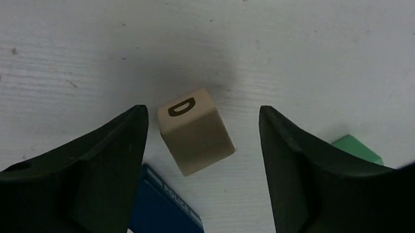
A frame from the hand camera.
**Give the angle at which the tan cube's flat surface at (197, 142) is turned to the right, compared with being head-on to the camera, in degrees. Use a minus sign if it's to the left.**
9

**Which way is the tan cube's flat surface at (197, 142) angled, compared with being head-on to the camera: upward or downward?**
Downward.

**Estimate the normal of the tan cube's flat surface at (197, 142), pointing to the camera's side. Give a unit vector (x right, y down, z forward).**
[0.17, 0.38, -0.91]

